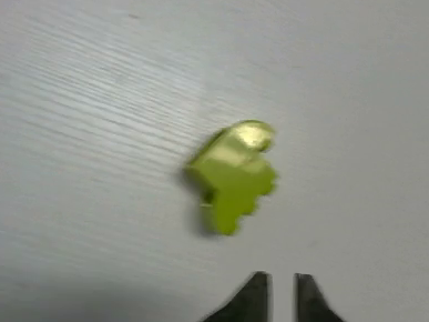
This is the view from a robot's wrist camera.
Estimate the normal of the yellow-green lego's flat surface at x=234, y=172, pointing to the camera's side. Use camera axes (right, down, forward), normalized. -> (0.24, -0.06, -0.97)
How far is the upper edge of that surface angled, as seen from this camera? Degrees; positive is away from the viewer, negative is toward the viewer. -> 2
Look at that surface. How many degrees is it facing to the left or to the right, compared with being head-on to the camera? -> 17 deg right.
